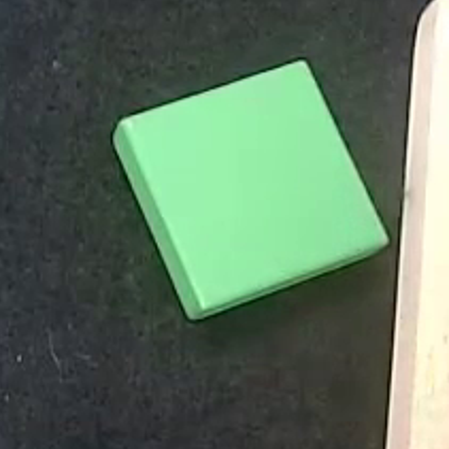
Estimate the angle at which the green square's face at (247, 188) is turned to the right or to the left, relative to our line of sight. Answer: 19 deg right
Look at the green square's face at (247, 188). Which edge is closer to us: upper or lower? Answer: Lower
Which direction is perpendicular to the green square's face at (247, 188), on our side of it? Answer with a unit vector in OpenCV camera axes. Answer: [0.30, -0.28, -0.91]
